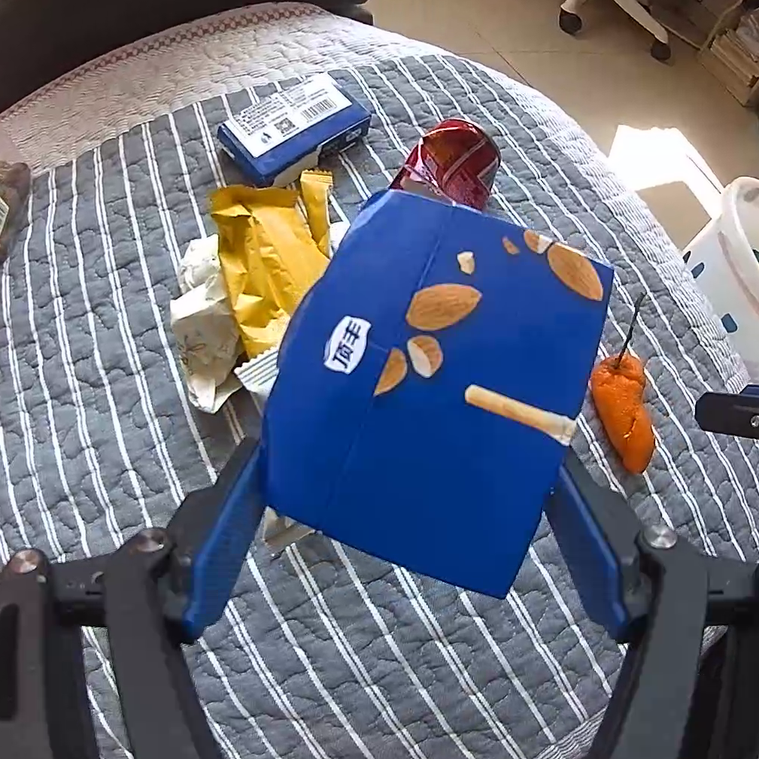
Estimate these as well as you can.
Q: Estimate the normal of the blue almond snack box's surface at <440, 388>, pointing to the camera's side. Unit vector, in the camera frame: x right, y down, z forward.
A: (-0.09, -0.10, -0.99)
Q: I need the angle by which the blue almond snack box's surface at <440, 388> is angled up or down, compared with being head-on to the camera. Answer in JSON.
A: {"direction": "up", "degrees": 4}
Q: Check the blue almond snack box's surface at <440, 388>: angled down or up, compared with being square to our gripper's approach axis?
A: up
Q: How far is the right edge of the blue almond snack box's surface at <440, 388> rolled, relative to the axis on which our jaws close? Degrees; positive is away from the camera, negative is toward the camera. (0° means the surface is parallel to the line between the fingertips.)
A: -3
